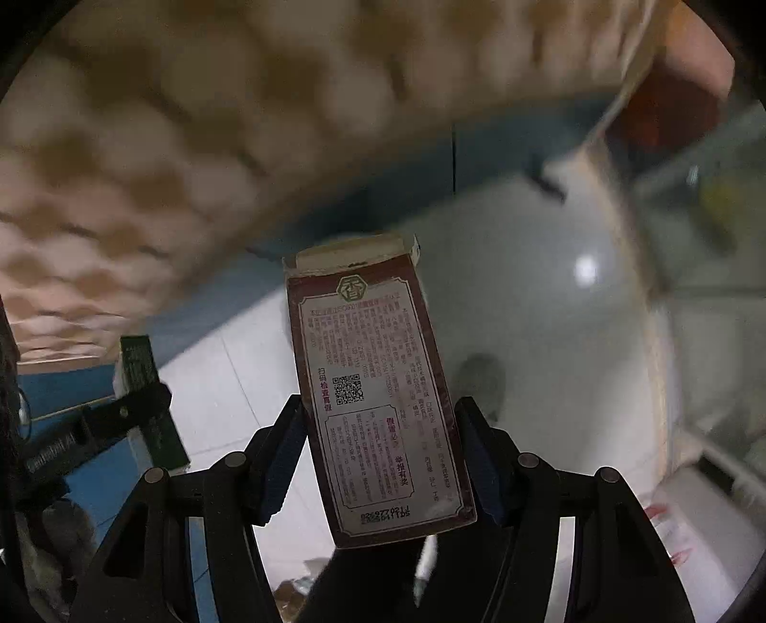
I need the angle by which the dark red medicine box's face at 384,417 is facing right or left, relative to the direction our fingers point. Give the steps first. Normal (right, down, forward): x=-0.02, y=-0.39, z=-0.92
Fingers: x=-0.01, y=-0.21, z=0.98
Result: 2° left
